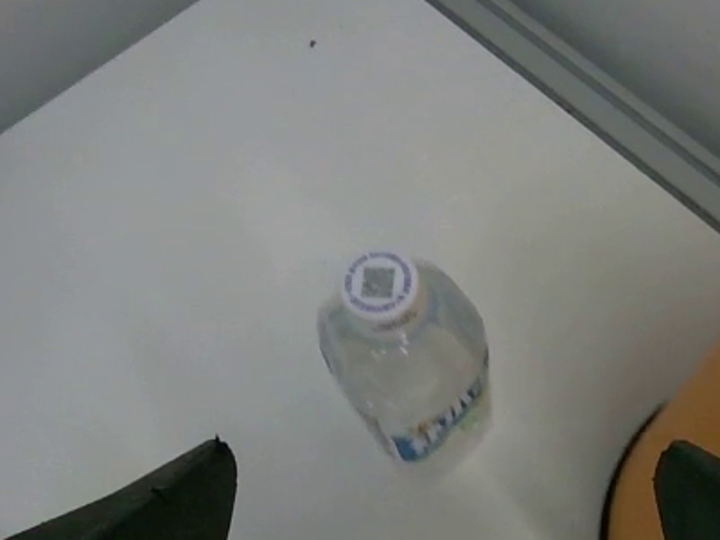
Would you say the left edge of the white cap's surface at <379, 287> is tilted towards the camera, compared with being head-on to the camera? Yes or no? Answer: No
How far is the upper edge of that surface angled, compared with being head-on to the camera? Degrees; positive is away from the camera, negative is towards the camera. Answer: 25
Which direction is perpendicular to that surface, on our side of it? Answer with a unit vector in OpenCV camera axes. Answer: x=-0.17, y=-0.44, z=-0.88
